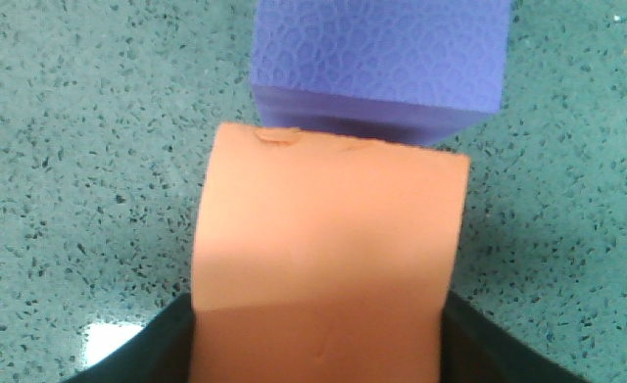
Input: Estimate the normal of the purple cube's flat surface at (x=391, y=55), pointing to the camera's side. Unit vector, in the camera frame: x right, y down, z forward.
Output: [0.03, -0.04, -1.00]
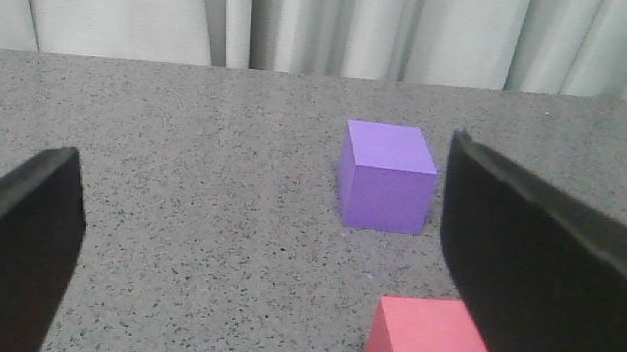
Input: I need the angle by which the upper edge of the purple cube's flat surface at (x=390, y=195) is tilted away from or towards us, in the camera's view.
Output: towards us by 40 deg
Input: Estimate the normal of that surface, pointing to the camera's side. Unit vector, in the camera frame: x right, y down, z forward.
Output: [0.00, 0.62, -0.79]
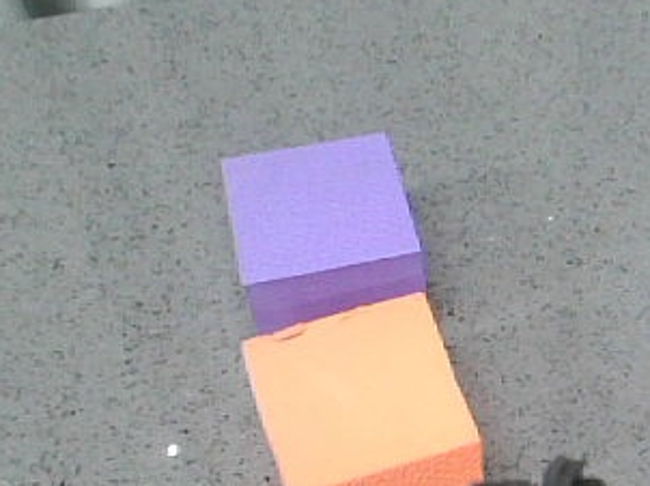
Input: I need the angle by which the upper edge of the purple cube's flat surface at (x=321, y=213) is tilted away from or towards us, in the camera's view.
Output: away from us by 43 deg
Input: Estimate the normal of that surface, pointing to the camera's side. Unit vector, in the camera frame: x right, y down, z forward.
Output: [-0.13, -0.65, -0.75]
